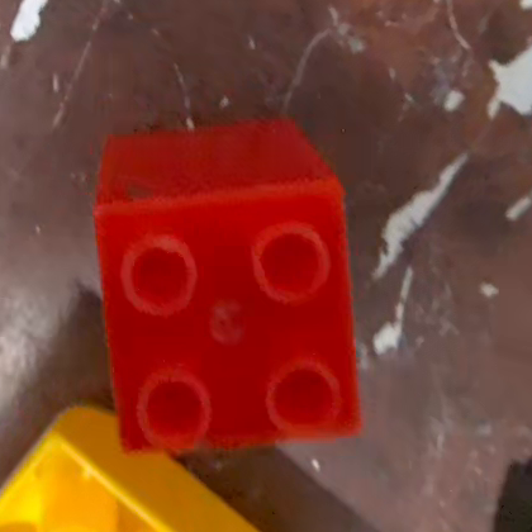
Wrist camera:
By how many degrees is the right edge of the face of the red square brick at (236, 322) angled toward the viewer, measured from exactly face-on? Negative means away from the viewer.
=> -7
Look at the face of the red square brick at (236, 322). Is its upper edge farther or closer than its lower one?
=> Closer
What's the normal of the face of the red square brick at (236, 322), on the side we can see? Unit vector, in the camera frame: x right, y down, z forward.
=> [0.14, 0.25, -0.96]
